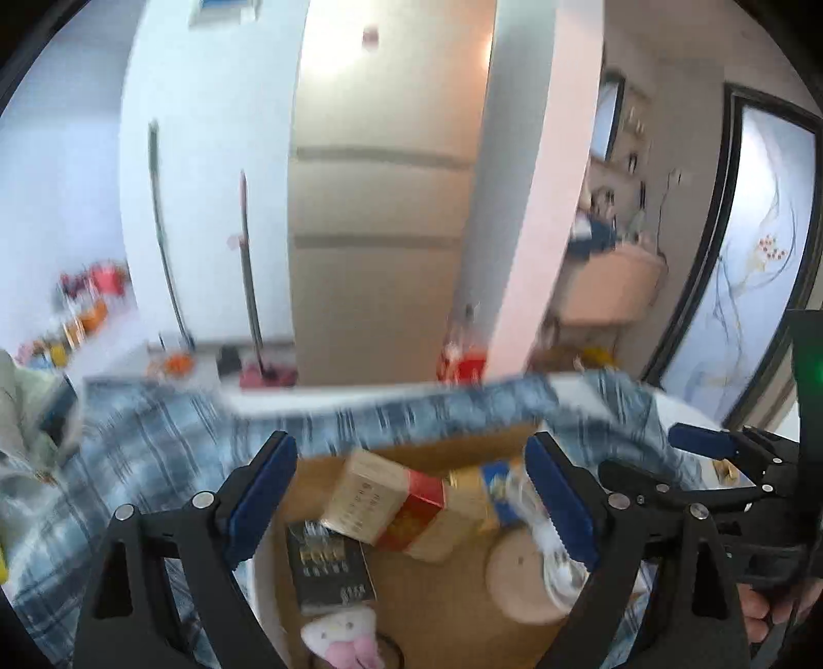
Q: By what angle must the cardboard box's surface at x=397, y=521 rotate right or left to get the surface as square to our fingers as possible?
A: Turn it right by 3°.
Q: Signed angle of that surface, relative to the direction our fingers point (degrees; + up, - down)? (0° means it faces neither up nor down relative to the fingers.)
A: -6
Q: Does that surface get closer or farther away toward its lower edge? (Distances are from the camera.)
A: Farther away.
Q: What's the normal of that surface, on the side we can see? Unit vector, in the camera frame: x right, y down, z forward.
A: (-0.04, 0.32, -0.95)
